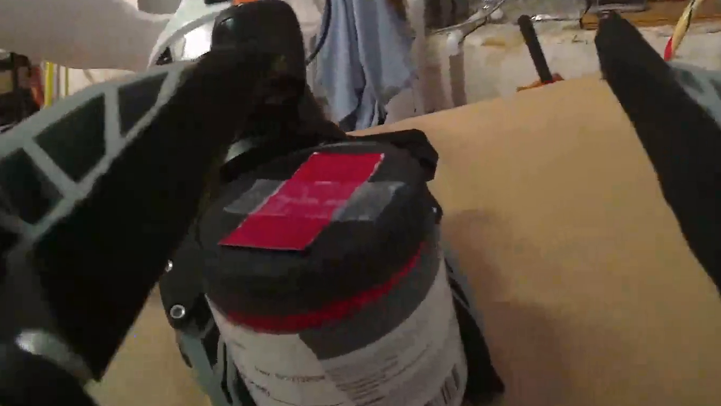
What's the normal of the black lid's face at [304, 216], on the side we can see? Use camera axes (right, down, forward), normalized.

[-0.22, -0.83, -0.51]

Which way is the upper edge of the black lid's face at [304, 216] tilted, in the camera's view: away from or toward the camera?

away

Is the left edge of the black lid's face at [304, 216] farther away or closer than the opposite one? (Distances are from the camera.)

farther away

